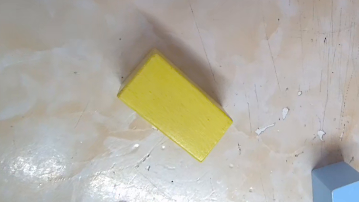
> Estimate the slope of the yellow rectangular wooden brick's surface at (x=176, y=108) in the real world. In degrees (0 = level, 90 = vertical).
1°
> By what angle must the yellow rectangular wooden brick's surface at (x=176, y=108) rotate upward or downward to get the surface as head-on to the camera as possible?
Turn it 14° up
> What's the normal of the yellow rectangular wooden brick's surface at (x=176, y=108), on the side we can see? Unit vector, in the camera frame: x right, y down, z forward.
x=0.10, y=0.22, z=-0.97
